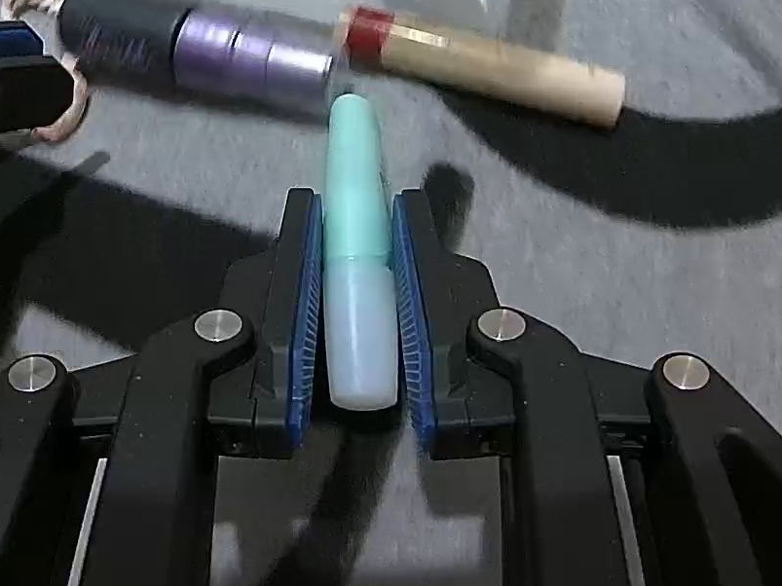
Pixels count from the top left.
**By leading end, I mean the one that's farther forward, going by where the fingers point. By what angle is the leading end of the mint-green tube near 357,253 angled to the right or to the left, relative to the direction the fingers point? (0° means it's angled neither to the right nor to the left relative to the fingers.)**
To the left by 2°.

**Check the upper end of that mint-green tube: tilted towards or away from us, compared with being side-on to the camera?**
Away from us.

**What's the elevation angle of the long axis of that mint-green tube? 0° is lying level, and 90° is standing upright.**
13°.

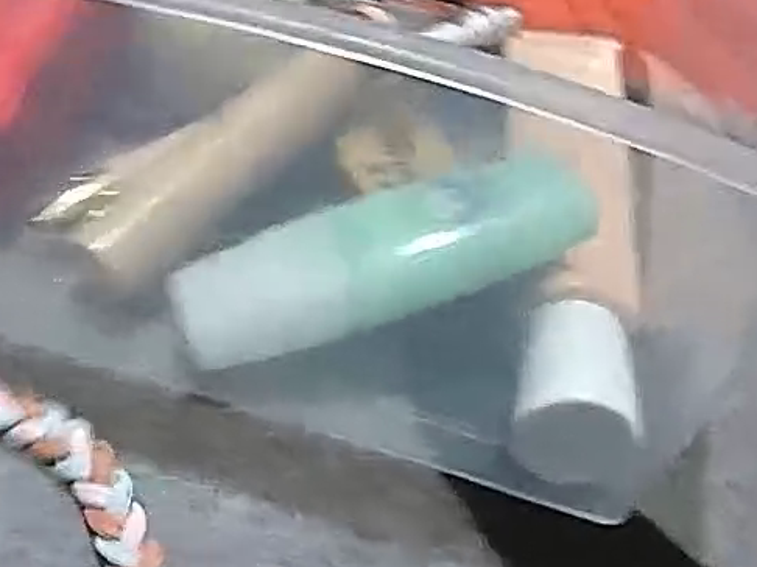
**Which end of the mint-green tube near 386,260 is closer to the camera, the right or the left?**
The right end.

